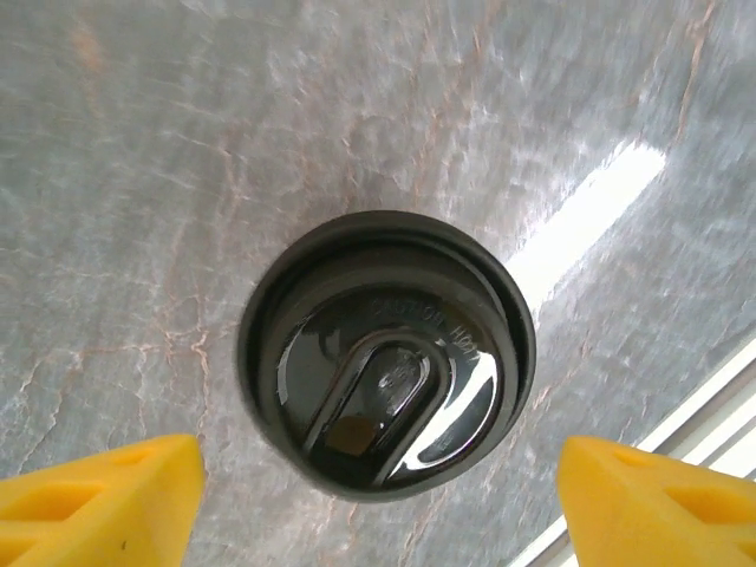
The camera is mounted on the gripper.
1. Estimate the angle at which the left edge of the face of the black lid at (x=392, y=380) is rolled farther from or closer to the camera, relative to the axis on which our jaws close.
closer by 3 degrees
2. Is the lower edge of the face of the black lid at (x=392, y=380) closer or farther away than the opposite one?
farther away
